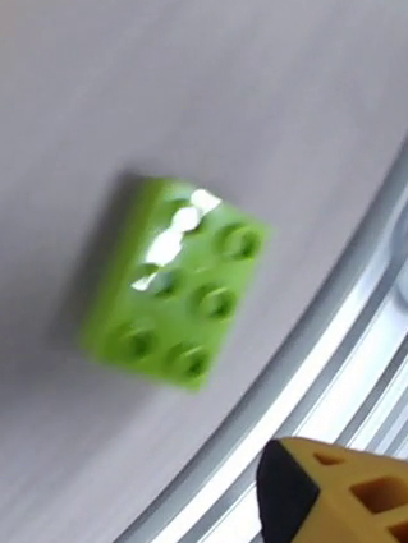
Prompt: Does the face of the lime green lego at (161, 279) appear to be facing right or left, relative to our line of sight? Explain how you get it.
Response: Normal (right, down, forward): (0.43, 0.13, -0.89)
Result: right

